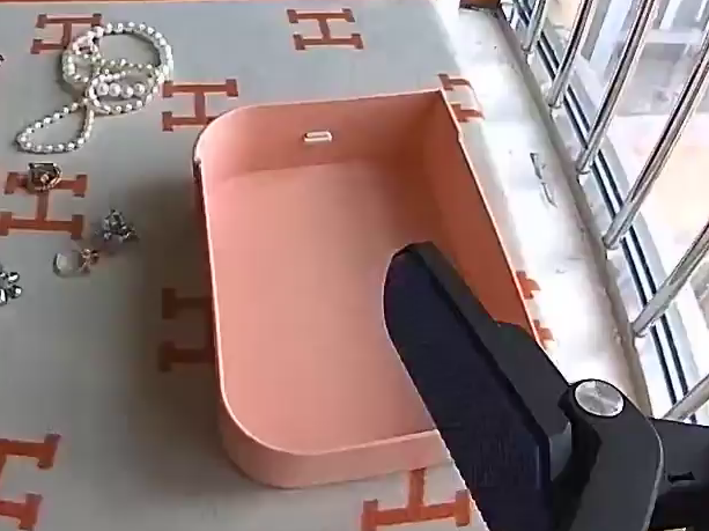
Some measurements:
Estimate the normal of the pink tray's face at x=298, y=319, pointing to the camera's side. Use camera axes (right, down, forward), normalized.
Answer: [0.18, -0.53, -0.83]
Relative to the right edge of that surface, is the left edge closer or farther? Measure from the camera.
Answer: Closer
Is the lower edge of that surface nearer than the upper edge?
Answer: Yes
